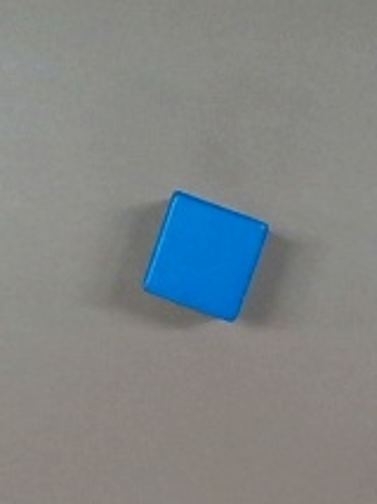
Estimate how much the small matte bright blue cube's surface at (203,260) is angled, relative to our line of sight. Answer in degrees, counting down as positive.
0
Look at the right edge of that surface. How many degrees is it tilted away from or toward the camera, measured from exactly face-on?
3 degrees away
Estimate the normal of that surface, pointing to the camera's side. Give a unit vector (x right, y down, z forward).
(0.04, -0.02, -1.00)
